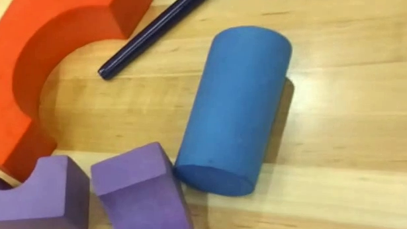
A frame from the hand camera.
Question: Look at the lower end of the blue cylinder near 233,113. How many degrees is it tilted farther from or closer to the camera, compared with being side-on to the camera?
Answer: Closer by 27 degrees.

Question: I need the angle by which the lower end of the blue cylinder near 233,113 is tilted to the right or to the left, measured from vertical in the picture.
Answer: Left by 16 degrees.

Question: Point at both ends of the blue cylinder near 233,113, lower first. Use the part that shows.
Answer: 210,192 and 257,27

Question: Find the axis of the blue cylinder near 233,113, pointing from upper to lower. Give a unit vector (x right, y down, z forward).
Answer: [-0.21, 0.88, -0.43]

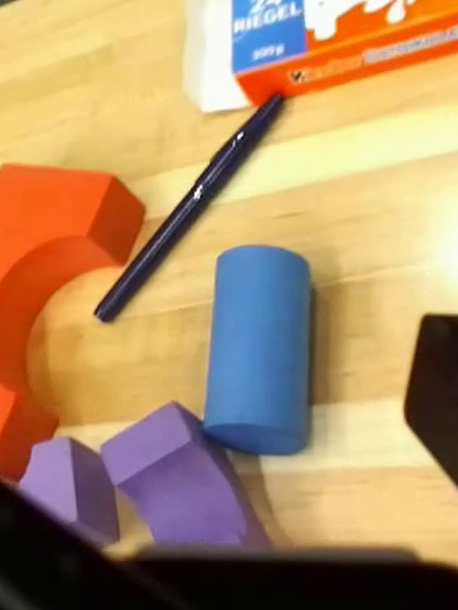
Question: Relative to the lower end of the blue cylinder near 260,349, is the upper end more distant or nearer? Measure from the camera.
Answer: More distant.

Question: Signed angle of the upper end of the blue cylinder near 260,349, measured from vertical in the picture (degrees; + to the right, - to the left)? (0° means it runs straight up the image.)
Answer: 1

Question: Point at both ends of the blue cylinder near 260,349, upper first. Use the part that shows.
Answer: 262,246 and 258,454

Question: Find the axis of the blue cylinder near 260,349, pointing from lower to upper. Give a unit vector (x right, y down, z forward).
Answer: [0.04, -0.90, 0.43]

